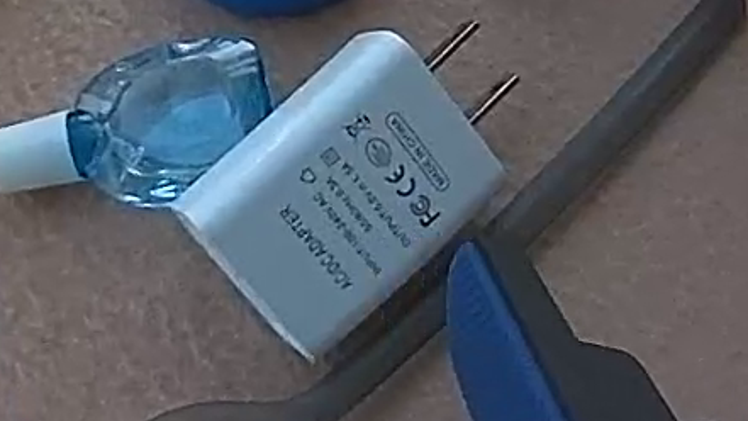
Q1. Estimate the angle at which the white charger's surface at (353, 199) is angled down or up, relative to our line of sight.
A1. 6° down

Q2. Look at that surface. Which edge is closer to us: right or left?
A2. left

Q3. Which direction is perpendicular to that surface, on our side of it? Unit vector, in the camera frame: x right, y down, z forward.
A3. (0.36, 0.11, -0.93)

